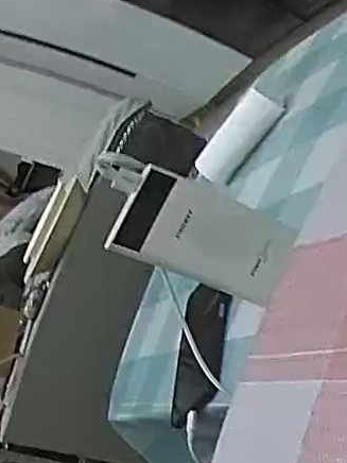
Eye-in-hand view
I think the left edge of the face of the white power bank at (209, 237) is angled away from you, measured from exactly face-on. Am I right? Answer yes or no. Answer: No.
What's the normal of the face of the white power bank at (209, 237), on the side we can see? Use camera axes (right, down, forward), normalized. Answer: [0.24, -0.02, -0.97]
